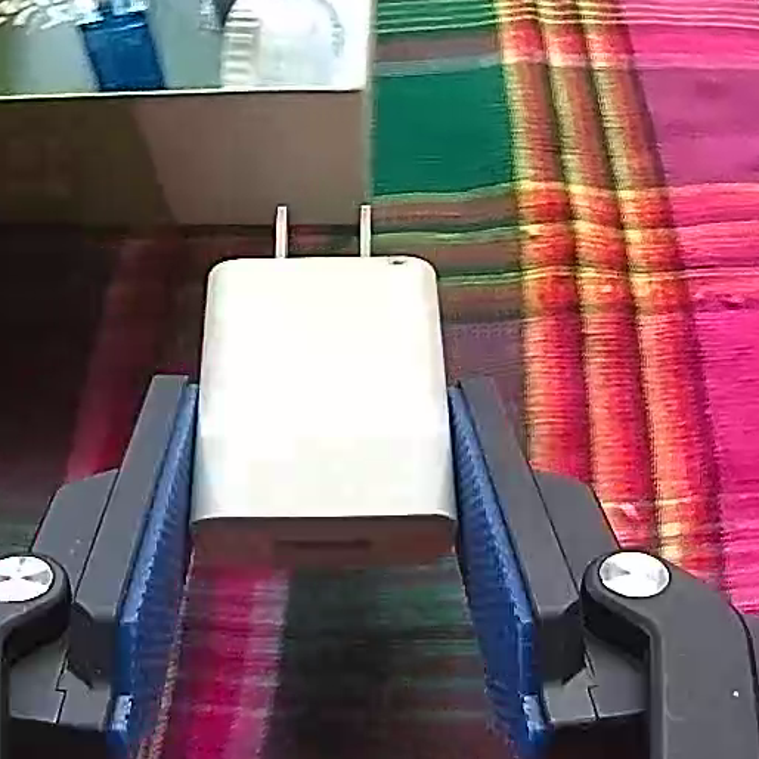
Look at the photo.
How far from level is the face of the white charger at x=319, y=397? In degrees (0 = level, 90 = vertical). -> 3°.
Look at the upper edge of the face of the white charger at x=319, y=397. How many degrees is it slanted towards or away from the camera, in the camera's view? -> 29° away.
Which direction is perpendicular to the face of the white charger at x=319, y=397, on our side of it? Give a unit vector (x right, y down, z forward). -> (0.02, -0.50, -0.87)
